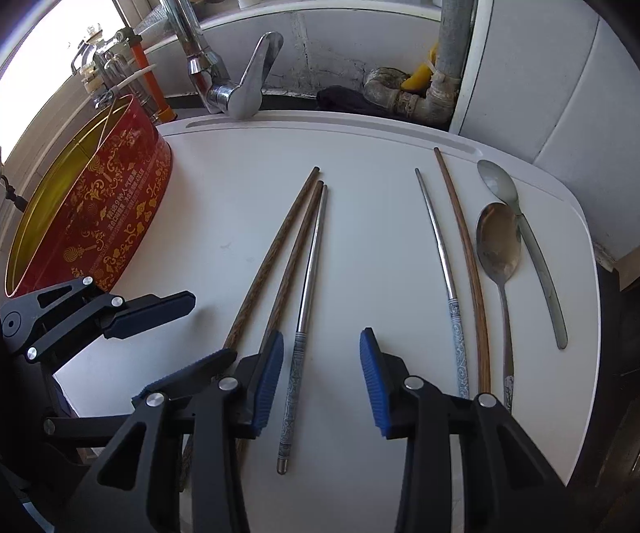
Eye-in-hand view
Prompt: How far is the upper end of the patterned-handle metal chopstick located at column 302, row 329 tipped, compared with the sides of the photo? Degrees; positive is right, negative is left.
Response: 8

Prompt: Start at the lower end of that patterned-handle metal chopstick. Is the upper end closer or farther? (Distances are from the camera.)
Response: farther

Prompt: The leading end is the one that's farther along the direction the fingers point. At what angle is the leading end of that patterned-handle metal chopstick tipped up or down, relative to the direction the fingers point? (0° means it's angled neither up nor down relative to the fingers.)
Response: 54° up

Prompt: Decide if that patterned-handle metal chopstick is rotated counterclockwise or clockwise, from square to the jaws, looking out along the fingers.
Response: clockwise

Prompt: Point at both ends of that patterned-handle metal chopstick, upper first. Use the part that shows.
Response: column 325, row 182 and column 282, row 474

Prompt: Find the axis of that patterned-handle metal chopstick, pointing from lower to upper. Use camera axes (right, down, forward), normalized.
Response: [0.13, -0.91, 0.38]

